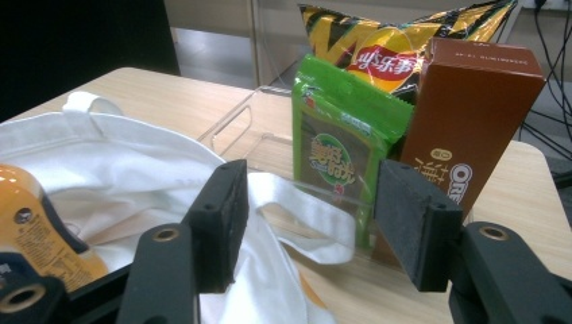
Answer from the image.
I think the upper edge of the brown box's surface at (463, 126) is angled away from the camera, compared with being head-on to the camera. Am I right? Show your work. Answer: Normal (right, down, forward): x=-0.38, y=0.59, z=-0.71
Result: no
